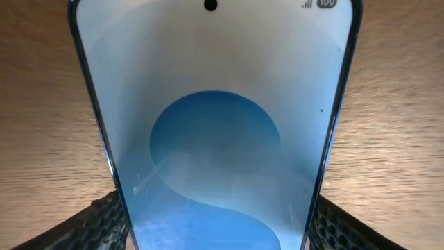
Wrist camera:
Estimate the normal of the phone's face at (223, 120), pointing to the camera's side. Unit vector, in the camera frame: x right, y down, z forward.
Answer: [-0.01, 0.40, -0.92]
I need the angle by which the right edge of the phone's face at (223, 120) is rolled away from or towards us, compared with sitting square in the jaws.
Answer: Towards us by 1°.
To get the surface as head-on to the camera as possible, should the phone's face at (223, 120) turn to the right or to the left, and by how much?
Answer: 0°.
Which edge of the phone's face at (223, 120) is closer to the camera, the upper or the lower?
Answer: The upper edge.
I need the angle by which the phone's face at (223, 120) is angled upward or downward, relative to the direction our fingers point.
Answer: Upward by 3°.
